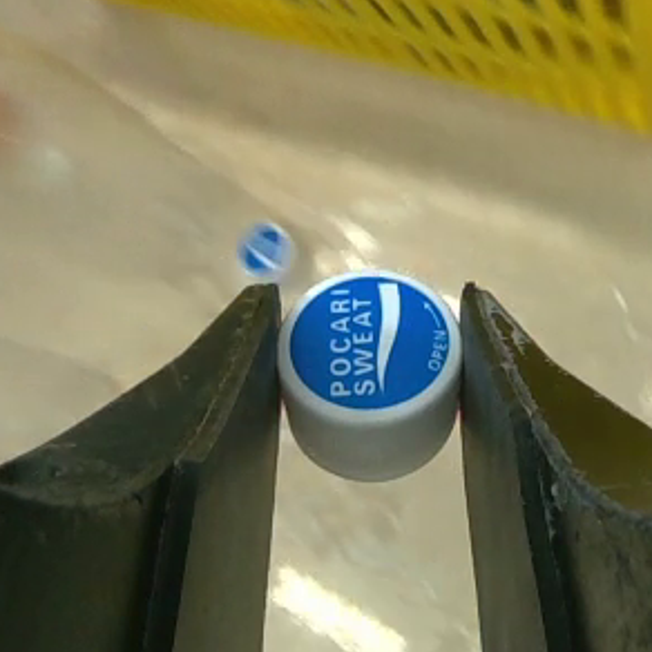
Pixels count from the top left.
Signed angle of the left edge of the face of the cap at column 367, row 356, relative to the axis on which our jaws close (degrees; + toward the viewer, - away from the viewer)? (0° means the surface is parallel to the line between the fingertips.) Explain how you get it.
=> Normal (right, down, forward): (-0.08, -0.58, -0.81)
Line between the fingertips: (1.00, 0.01, -0.06)
Result: -2
